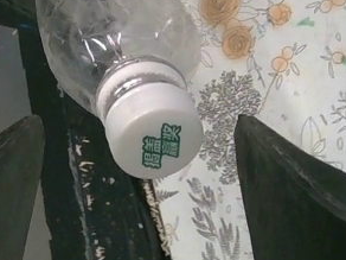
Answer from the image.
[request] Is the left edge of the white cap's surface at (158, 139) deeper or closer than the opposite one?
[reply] closer
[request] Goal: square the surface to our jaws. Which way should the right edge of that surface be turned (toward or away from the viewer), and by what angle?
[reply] turn it 12 deg toward the viewer
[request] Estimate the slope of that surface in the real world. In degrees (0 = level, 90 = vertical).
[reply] 68 deg
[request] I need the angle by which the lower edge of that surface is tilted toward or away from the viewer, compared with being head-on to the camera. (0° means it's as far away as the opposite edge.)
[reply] 39 deg away
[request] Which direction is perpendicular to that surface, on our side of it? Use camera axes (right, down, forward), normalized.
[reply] x=0.25, y=0.60, z=-0.76
